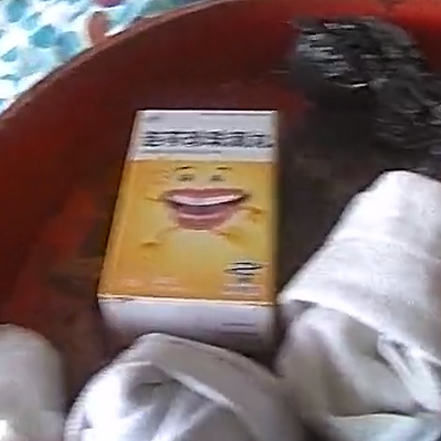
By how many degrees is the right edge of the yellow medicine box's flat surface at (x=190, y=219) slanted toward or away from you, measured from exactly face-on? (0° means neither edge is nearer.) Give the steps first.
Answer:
Normal (right, down, forward): x=-0.04, y=-0.64, z=-0.77
Result: toward by 5 degrees
